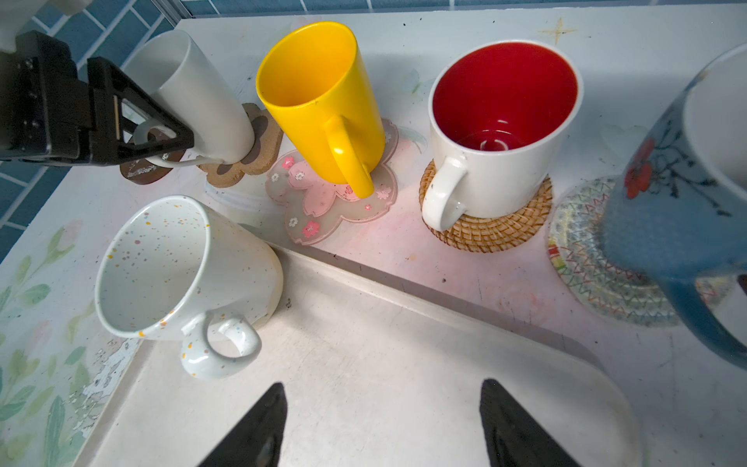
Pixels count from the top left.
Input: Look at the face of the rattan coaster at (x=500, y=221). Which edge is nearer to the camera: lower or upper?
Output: the lower edge
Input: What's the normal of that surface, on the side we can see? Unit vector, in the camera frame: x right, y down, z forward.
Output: x=-0.25, y=-0.39, z=-0.89
